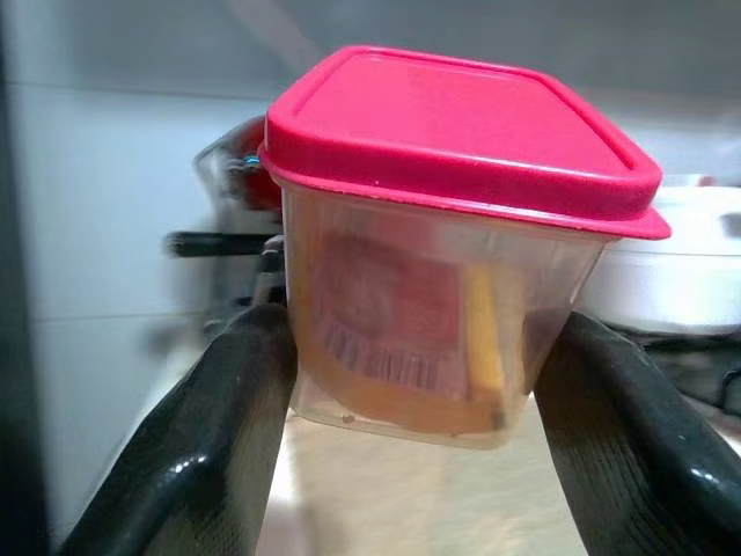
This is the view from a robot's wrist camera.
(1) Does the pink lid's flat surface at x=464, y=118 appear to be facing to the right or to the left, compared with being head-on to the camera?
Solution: Right
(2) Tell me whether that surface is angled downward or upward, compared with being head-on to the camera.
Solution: Up
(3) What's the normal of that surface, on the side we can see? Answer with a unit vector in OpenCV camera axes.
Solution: (0.10, -0.83, -0.55)
